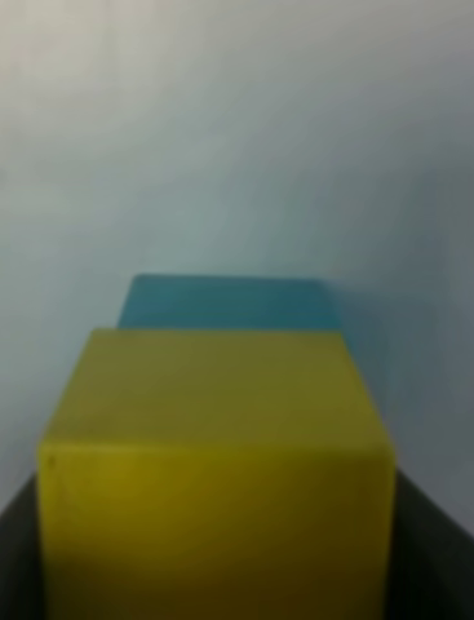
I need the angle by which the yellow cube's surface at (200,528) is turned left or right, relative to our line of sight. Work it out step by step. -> Normal (right, down, forward): x=0.04, y=0.24, z=-0.97
Result: 0 degrees
